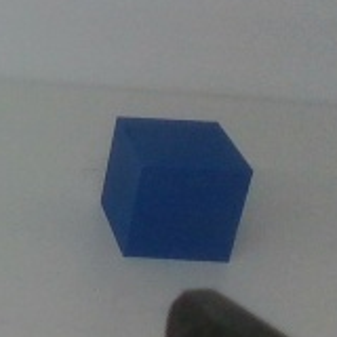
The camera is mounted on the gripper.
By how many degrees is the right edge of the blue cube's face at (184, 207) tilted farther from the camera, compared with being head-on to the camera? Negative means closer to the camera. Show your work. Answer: Normal (right, down, forward): x=0.18, y=0.55, z=-0.82
Result: 14
